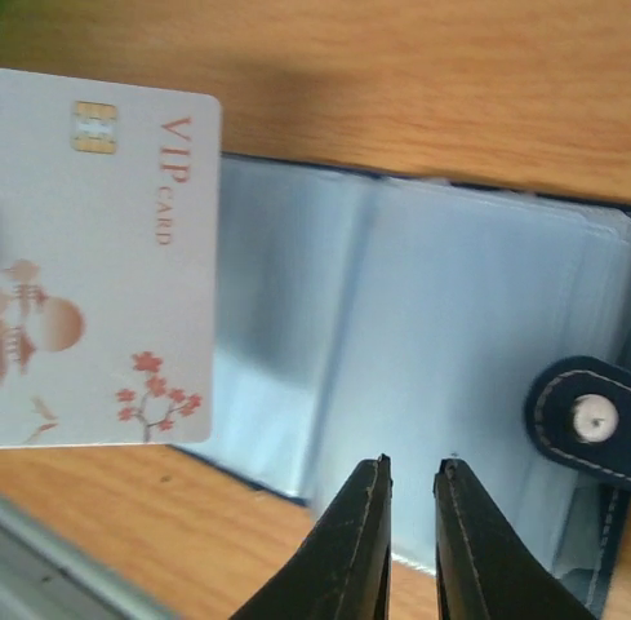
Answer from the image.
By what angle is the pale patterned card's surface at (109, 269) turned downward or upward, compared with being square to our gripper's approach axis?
up by 23°
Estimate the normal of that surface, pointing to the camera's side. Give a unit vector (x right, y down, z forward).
x=0.10, y=0.06, z=-0.99
